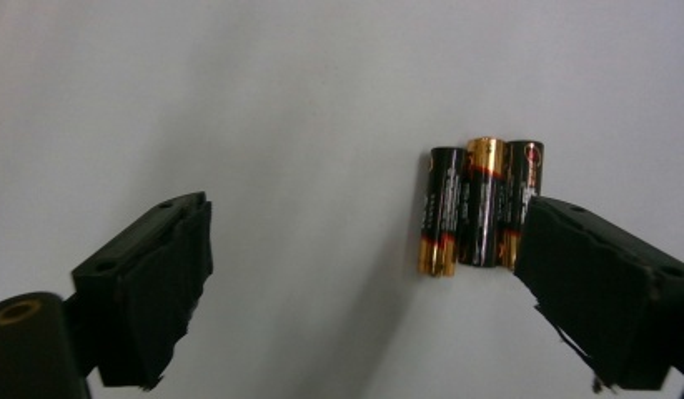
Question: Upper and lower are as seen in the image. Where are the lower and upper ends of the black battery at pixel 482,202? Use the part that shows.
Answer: 476,266 and 487,137

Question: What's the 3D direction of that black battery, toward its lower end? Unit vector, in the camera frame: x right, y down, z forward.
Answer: x=-0.09, y=1.00, z=-0.02

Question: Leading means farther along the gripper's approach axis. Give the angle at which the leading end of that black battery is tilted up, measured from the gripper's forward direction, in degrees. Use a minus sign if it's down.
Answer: 72

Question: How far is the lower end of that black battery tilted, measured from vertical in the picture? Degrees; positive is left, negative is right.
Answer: 5

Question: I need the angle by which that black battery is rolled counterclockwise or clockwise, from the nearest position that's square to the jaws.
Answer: 5° clockwise

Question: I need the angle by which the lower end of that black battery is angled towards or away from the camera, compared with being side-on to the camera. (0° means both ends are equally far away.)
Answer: 2° towards

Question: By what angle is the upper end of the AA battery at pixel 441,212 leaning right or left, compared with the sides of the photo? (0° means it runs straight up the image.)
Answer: 4° right

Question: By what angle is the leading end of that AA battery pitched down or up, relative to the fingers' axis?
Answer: 73° up

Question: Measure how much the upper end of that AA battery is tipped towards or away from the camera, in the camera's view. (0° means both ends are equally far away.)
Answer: 2° towards

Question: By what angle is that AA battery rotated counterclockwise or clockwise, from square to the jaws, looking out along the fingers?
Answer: 4° clockwise

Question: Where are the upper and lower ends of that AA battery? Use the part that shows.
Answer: 445,147 and 436,277

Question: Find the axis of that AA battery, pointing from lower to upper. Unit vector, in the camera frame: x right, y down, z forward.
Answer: x=0.06, y=-1.00, z=-0.01

